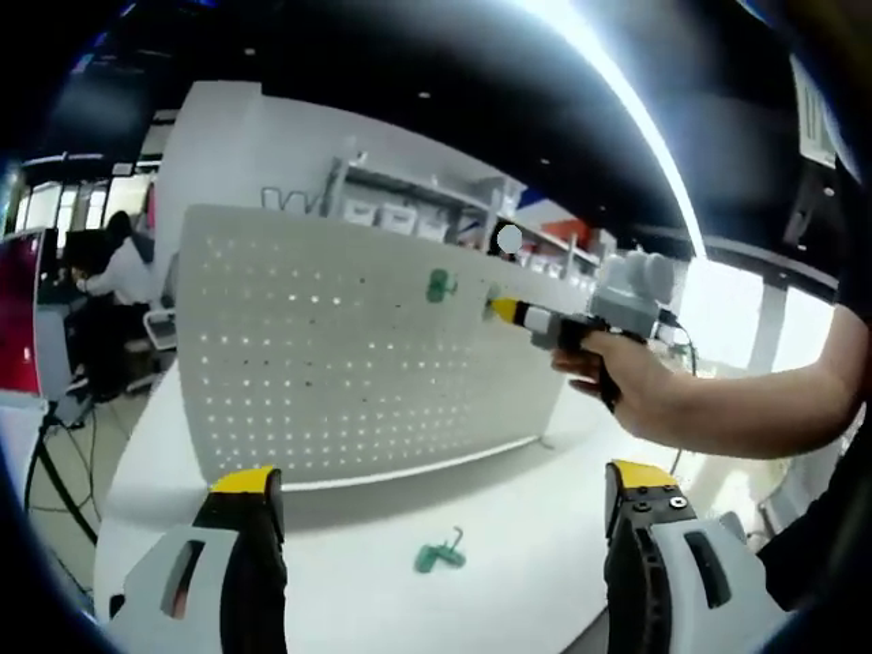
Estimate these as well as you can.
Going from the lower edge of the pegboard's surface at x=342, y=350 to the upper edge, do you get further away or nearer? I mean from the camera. nearer
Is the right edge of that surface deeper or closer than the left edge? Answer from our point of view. deeper
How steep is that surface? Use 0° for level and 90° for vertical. 90 degrees
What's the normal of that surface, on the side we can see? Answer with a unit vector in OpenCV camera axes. (0.51, 0.27, -0.81)
